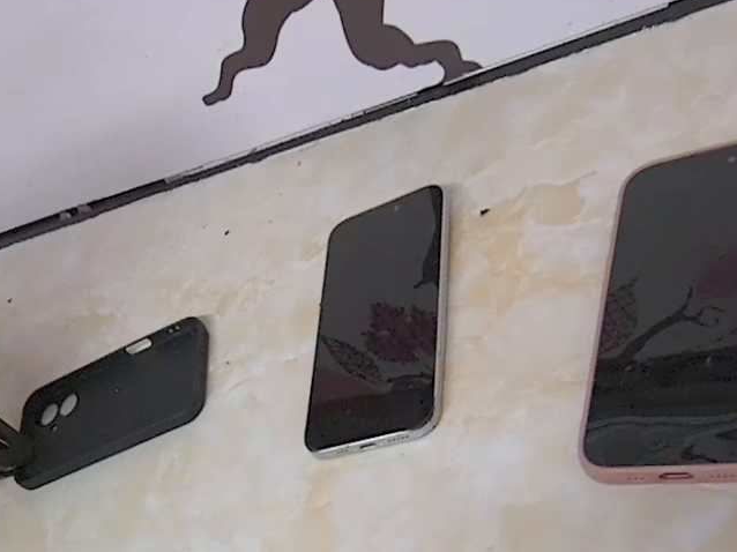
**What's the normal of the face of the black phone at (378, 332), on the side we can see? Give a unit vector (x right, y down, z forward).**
x=-0.45, y=-0.64, z=-0.62

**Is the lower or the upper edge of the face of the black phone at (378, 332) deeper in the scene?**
the upper edge

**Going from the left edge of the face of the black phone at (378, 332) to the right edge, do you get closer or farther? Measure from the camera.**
closer

